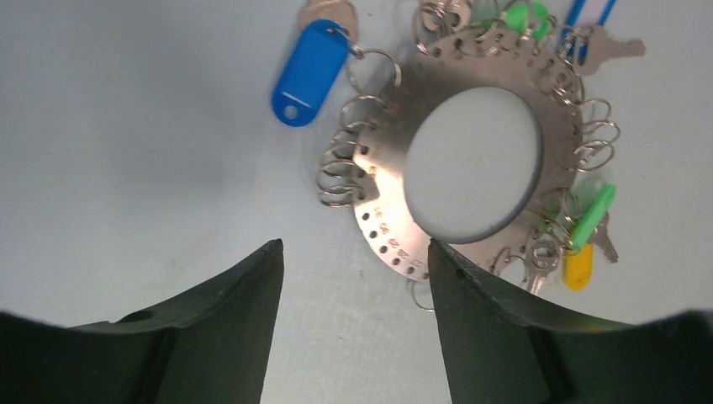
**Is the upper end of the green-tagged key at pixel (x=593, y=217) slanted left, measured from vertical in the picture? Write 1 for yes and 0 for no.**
0

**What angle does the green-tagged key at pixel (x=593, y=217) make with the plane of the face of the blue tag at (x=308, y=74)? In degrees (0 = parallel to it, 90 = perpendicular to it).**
5°

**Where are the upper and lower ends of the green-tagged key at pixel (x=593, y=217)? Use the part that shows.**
(x=615, y=185) and (x=573, y=248)

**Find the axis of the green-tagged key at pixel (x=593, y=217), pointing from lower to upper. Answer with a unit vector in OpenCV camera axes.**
[0.51, -0.86, -0.10]

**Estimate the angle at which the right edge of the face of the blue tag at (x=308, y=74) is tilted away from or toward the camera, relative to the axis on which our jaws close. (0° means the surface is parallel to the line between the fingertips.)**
away from the camera by 12°

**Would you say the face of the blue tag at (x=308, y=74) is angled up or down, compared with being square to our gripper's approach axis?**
up

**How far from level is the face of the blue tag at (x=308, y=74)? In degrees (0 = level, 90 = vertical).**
3°

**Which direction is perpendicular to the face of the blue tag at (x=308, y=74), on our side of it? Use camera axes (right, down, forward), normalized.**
[0.20, 0.32, -0.92]

